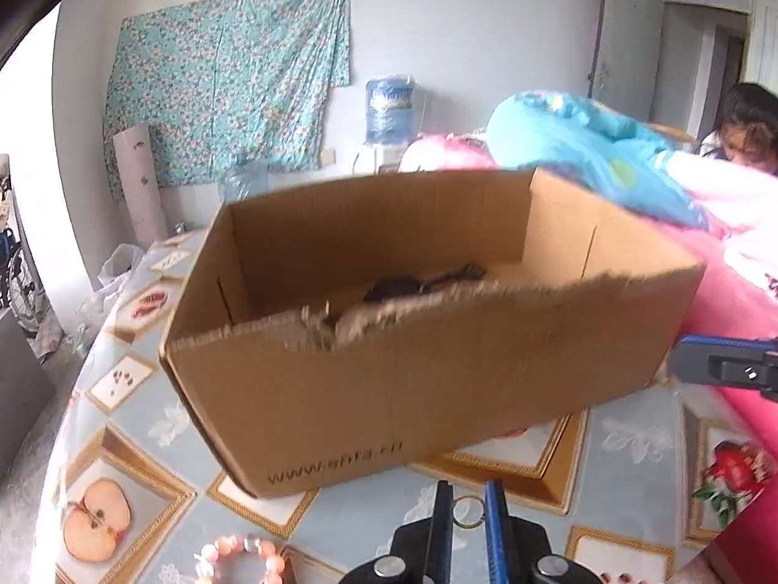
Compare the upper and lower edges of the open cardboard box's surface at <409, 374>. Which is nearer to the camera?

the upper edge

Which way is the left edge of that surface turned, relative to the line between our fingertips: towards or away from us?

towards us

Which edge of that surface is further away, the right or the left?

the right edge

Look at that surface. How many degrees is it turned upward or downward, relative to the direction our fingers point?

downward by 34°

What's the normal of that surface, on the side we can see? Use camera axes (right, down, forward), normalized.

(0.25, 0.50, -0.83)

